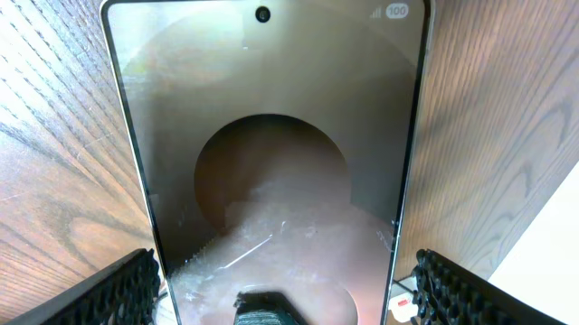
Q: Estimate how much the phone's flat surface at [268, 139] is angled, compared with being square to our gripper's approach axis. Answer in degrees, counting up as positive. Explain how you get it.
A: Normal (right, down, forward): x=0.00, y=0.41, z=-0.91
Fingers: x=0.01, y=-0.44, z=0.90
Result: 2
